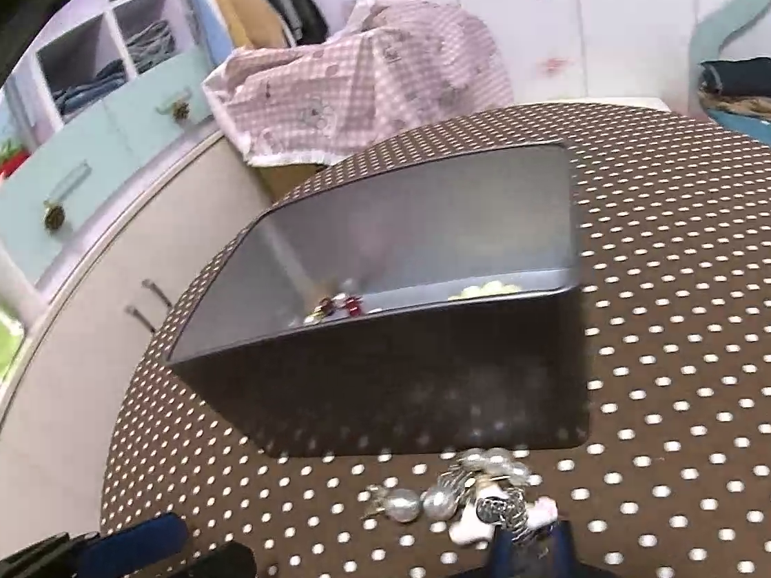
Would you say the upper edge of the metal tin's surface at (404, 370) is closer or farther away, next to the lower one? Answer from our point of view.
Closer.
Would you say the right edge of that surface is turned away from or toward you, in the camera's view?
Toward.
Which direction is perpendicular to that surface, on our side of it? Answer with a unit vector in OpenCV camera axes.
[-0.23, 0.65, -0.72]
